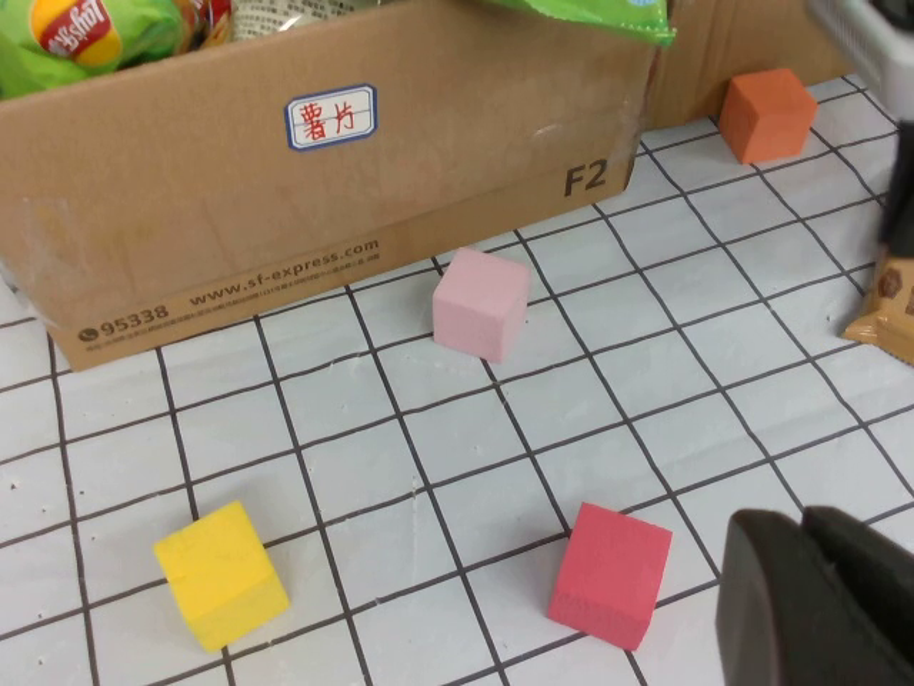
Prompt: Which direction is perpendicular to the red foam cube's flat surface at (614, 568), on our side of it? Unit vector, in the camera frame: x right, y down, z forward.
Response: x=-0.07, y=-0.54, z=-0.84

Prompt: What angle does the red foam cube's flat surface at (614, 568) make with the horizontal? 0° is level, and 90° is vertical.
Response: 6°.

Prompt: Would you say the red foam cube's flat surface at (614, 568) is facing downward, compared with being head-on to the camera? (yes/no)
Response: No.

